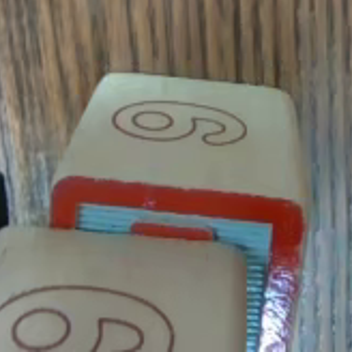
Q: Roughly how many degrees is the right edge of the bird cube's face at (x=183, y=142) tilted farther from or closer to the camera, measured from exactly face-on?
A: 7 degrees farther.
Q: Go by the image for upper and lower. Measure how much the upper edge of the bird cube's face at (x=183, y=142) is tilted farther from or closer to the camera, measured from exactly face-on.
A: 59 degrees farther.
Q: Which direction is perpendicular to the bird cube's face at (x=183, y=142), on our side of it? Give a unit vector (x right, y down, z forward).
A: [0.06, -0.83, -0.56]
